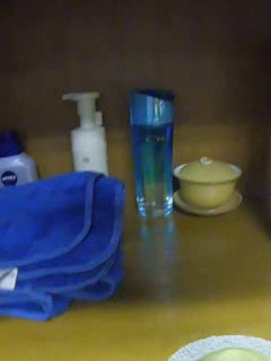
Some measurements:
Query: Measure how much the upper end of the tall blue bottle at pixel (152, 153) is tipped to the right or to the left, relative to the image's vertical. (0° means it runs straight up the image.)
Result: left by 2 degrees
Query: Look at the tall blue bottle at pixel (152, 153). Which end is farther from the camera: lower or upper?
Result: lower
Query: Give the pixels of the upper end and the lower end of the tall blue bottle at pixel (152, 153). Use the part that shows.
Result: (151, 90) and (155, 216)
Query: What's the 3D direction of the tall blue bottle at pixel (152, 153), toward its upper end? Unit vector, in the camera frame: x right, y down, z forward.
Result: (-0.07, -0.93, -0.37)
